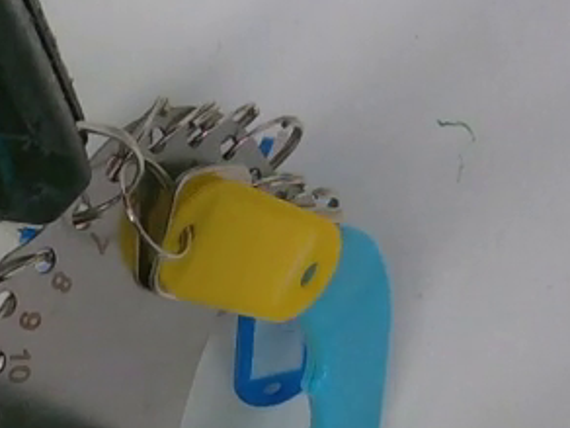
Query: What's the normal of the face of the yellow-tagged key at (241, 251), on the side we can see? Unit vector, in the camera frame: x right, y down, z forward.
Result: [0.68, 0.31, -0.66]
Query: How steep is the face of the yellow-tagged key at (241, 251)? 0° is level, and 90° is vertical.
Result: 46°
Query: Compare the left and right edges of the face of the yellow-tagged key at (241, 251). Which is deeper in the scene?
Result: The right edge
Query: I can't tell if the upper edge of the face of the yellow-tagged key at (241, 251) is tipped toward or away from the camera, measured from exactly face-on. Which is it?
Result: Toward the camera
